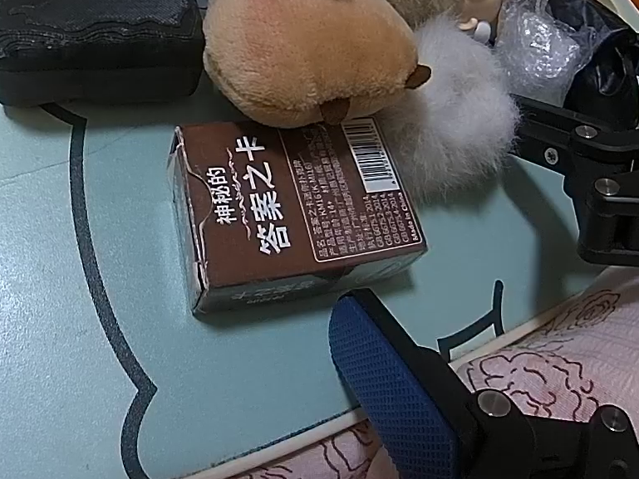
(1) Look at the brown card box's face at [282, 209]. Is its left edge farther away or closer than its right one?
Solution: closer
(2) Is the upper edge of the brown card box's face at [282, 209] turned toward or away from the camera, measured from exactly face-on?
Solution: away from the camera
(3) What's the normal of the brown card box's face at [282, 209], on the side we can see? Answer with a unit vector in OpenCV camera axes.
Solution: x=0.37, y=-0.35, z=-0.86
